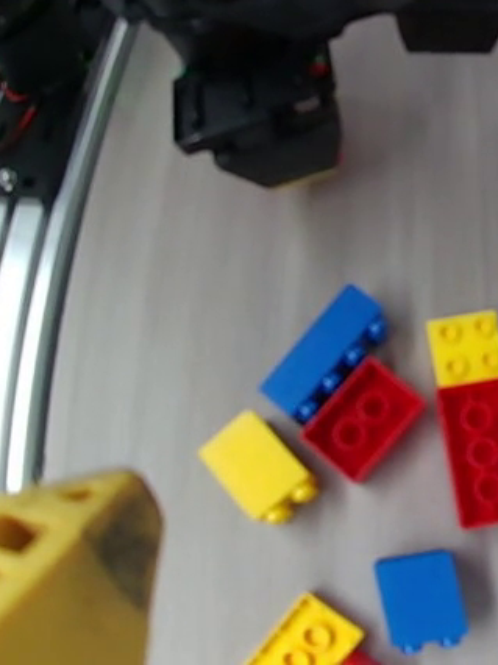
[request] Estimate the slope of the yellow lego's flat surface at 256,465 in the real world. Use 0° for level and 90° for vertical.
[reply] 1 degree.
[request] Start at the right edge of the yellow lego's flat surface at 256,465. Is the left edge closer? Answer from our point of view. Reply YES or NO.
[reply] NO
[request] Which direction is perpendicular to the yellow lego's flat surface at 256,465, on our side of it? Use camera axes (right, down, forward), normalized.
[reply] x=-0.22, y=-0.29, z=-0.93
